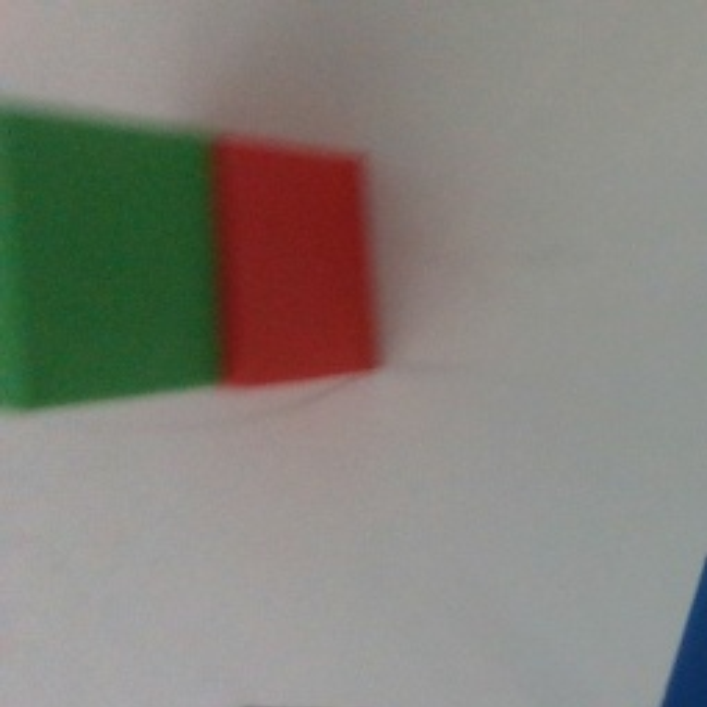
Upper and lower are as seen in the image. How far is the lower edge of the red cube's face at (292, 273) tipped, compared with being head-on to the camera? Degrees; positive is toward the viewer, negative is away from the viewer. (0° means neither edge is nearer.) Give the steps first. Normal (right, down, forward): x=0.85, y=0.02, z=-0.53
Result: 0
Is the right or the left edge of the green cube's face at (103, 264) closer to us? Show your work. Normal (right, down, forward): x=0.82, y=0.02, z=-0.57
Result: Left.
